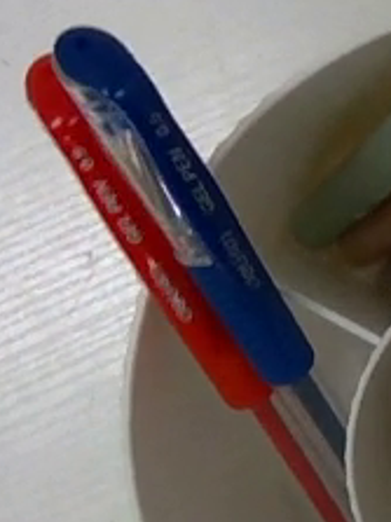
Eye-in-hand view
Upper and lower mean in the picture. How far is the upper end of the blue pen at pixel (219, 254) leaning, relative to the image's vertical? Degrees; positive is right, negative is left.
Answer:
-32
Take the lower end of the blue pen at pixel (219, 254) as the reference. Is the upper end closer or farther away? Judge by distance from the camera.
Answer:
closer
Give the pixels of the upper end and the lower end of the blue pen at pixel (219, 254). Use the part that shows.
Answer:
(75, 26) and (347, 455)
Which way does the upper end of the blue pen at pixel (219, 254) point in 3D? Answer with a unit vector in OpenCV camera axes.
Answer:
[-0.48, -0.78, -0.40]
